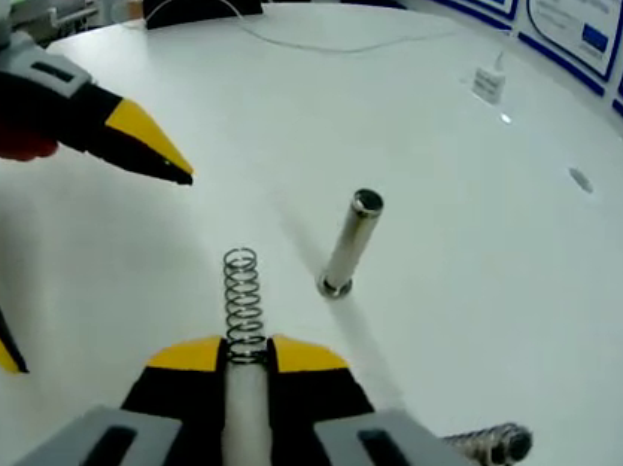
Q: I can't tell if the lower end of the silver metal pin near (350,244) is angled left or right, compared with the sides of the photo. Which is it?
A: left
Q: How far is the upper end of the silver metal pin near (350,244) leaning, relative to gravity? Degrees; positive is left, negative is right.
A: -1
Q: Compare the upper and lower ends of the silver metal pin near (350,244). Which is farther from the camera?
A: the lower end
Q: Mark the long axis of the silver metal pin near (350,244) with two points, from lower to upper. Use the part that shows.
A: (326,296) and (372,190)
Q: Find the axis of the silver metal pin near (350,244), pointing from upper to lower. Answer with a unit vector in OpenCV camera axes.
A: [-0.16, 0.62, 0.77]
